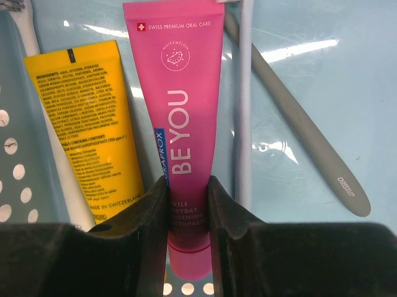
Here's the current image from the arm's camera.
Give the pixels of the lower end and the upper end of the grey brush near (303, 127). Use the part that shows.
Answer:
(365, 216) and (247, 48)
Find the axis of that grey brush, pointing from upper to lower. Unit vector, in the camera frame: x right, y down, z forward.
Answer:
(0.64, 0.71, 0.27)
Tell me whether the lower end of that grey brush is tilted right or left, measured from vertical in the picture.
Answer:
right
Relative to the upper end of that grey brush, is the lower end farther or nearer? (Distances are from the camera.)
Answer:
farther
